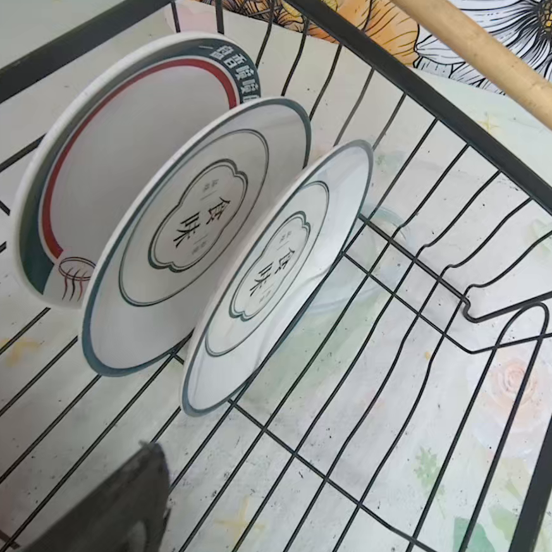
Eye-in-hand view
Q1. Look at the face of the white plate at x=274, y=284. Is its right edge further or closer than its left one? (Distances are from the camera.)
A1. further

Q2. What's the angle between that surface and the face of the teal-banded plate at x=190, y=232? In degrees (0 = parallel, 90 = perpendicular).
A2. 8°

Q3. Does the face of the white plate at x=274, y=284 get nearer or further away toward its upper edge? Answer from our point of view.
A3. nearer

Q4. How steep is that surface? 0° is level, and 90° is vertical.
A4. 75°

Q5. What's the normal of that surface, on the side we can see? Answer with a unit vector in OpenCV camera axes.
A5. [0.77, 0.51, -0.38]

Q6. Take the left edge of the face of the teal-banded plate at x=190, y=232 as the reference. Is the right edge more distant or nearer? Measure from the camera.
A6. more distant

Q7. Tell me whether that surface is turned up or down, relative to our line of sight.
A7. down

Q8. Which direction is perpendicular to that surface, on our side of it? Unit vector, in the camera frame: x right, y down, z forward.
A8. [0.79, 0.56, -0.25]

